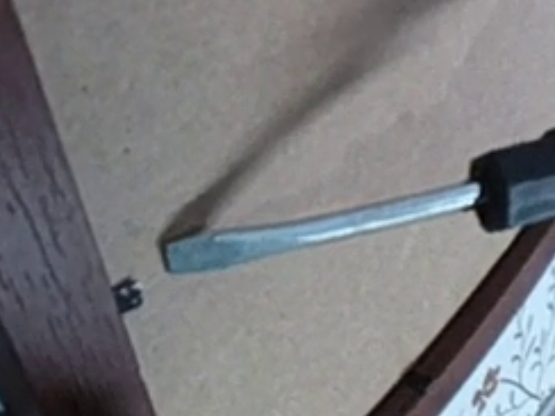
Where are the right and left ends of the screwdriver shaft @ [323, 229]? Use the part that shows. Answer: [481, 193] and [164, 260]
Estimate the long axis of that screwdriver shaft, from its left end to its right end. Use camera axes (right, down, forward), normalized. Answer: (0.97, -0.18, 0.19)
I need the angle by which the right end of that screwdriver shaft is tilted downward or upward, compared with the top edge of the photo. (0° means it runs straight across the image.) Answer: upward by 12°
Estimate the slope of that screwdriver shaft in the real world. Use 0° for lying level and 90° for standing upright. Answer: 35°
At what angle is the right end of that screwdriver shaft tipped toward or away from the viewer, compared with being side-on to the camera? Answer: away from the viewer by 14°
